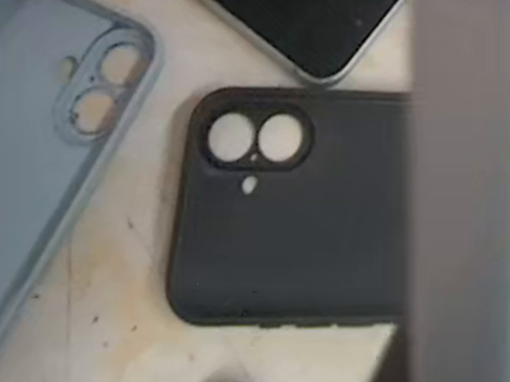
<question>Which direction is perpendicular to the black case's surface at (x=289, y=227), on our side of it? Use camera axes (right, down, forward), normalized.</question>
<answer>x=-0.05, y=-0.22, z=-0.97</answer>
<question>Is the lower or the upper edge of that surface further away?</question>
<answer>The upper edge.</answer>
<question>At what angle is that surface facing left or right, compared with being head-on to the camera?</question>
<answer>Left by 1°.</answer>
